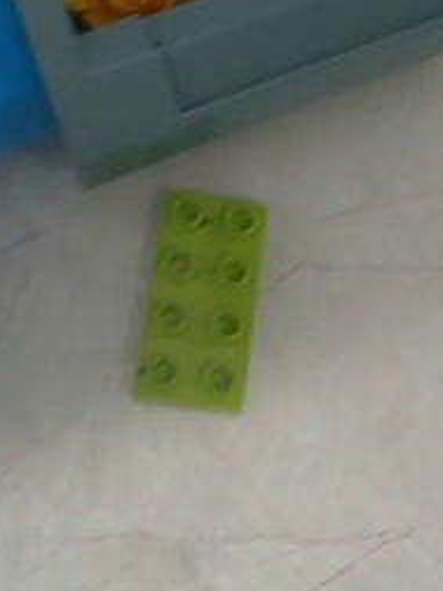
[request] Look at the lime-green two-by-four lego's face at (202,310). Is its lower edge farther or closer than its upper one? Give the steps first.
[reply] Normal (right, down, forward): (-0.01, -0.24, -0.97)
Result: Closer.
